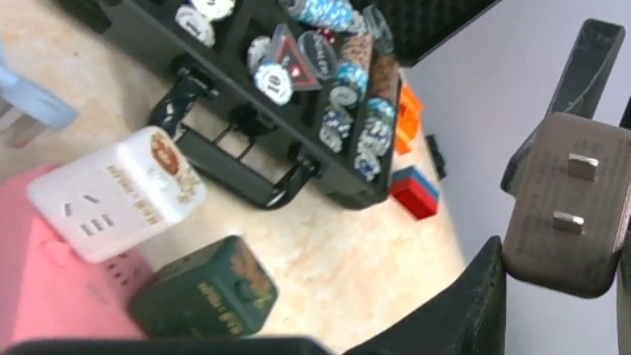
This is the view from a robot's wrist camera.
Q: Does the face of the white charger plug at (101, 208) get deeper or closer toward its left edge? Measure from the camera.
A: Deeper.
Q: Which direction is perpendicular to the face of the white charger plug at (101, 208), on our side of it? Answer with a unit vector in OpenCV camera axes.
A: (-0.19, 0.31, -0.93)
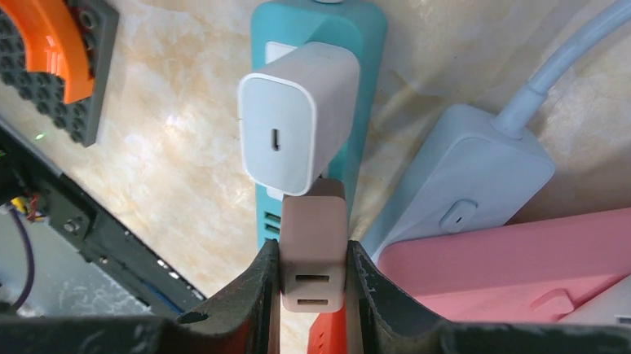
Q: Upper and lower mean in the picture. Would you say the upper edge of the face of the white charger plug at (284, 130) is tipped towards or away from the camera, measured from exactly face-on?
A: Towards the camera.
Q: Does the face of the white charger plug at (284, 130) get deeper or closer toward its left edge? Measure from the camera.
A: Deeper.
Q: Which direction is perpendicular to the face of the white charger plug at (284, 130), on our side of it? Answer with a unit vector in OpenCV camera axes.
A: (-0.40, 0.51, -0.76)
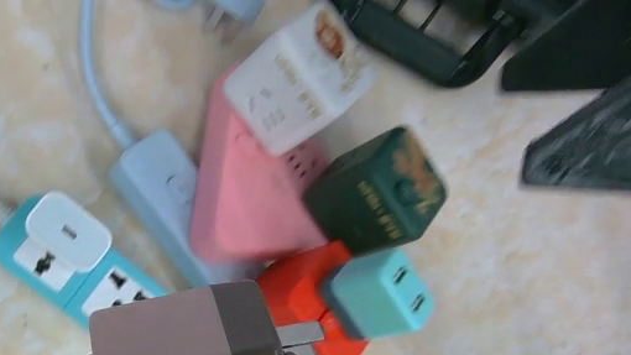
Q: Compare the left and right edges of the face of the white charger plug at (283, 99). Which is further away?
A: The left edge.
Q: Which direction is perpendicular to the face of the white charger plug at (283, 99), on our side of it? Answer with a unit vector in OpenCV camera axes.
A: (-0.46, 0.48, -0.75)
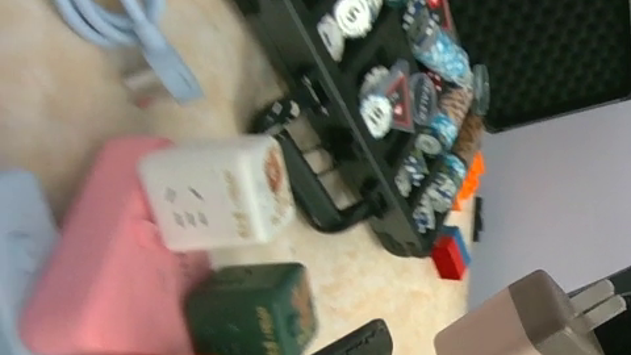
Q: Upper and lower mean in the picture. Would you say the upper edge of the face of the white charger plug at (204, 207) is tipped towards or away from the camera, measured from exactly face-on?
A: Towards the camera.
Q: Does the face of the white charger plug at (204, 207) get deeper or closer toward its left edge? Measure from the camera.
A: Deeper.
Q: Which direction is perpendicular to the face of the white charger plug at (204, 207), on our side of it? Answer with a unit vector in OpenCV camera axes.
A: (-0.29, 0.24, -0.92)
